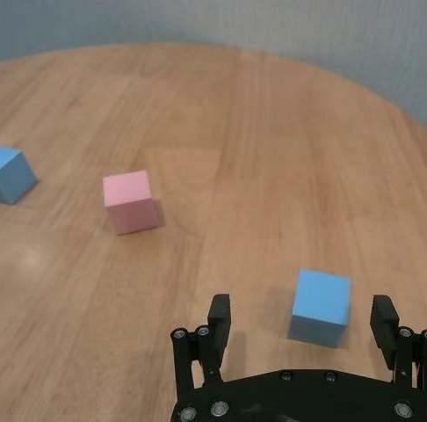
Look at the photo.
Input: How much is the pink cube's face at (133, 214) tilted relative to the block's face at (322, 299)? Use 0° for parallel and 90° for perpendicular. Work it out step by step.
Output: Normal (right, down, forward): x=0.26, y=0.68, z=-0.68
Other normal: x=-0.08, y=-0.68, z=-0.73
Result: 89°
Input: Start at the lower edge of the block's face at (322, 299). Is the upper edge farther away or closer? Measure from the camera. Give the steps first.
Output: Normal (right, down, forward): x=-0.08, y=-0.68, z=-0.73
Result: Farther away
